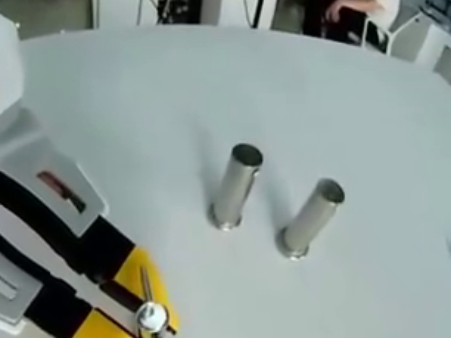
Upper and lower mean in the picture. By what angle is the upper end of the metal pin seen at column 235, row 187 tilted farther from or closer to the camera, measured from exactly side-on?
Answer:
closer by 44°
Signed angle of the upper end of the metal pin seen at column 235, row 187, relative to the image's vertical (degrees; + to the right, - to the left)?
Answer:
21
